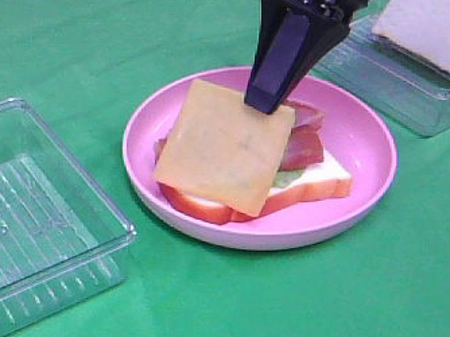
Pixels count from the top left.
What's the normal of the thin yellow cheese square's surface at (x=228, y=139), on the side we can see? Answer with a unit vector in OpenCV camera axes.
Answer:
(-0.06, -0.36, -0.93)
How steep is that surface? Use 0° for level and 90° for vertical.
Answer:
31°
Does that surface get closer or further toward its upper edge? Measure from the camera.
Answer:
Further
